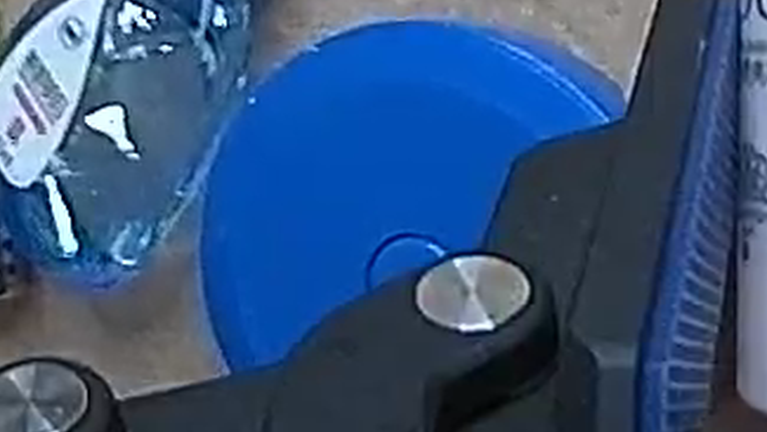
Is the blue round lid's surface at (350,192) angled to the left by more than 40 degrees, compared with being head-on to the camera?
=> Nope.
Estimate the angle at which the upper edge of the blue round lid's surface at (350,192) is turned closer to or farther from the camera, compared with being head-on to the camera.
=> Closer to the camera by 8 degrees.
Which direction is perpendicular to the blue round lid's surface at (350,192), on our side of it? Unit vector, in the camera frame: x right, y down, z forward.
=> (-0.45, 0.14, -0.88)
